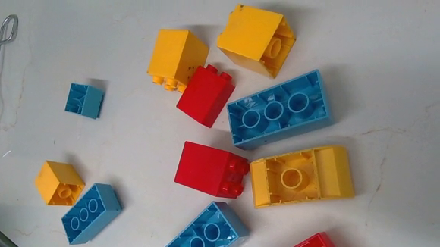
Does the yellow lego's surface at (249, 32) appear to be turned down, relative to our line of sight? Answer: no
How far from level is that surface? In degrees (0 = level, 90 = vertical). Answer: 0°
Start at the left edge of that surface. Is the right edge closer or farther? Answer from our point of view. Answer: closer
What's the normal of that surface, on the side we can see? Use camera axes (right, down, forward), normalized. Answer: x=-0.49, y=-0.25, z=-0.84
